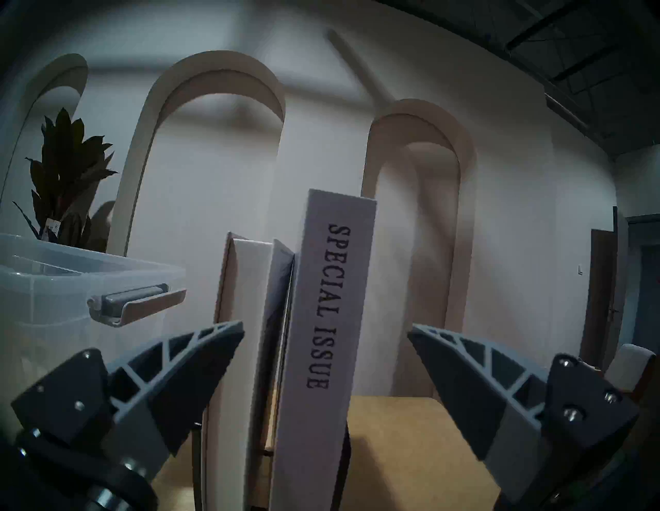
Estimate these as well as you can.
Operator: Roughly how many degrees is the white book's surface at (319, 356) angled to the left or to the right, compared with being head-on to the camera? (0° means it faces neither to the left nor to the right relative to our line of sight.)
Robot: 8 deg right.
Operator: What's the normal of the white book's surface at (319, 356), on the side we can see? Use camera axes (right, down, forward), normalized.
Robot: x=0.16, y=-0.01, z=-0.99
